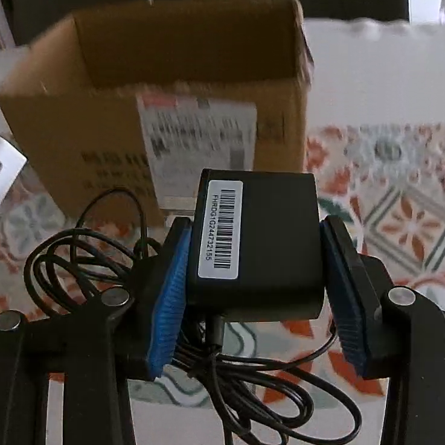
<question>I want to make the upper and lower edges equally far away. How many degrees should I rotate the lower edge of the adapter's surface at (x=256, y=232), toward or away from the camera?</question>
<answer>Turn it 32 degrees away from the camera</answer>
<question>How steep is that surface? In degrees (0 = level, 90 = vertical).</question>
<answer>8 degrees</answer>
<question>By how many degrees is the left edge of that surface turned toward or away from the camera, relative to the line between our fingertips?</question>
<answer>4 degrees toward</answer>
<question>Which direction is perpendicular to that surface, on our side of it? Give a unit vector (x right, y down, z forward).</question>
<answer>x=0.00, y=-0.55, z=-0.84</answer>
